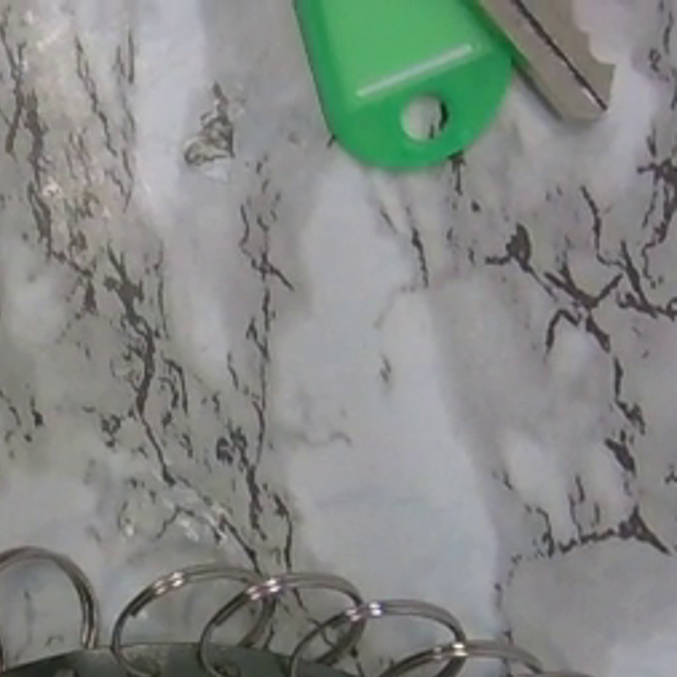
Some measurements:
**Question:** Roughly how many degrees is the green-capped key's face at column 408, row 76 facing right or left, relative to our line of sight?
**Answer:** 18° right

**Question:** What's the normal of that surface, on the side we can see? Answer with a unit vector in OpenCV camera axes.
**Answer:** x=0.27, y=-0.02, z=-0.96

